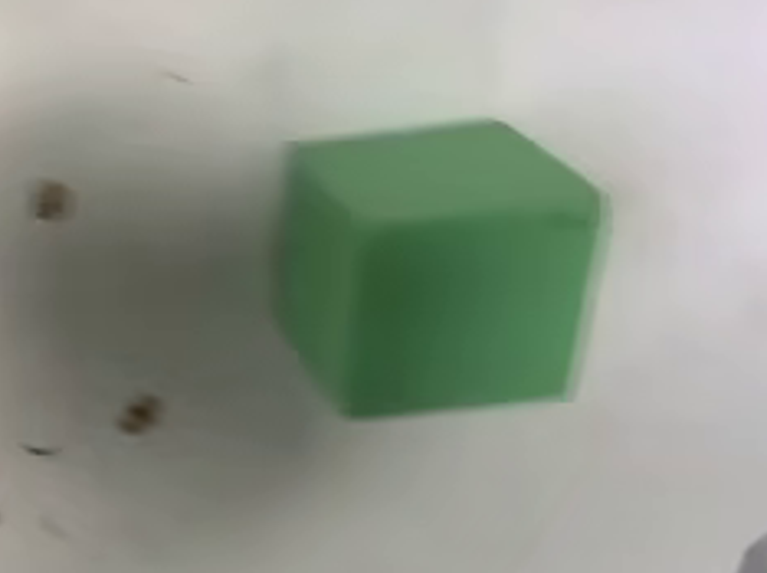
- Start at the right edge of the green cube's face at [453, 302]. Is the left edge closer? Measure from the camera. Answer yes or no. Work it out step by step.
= Normal (right, down, forward): (0.31, 0.45, -0.84)
Result: Yes.
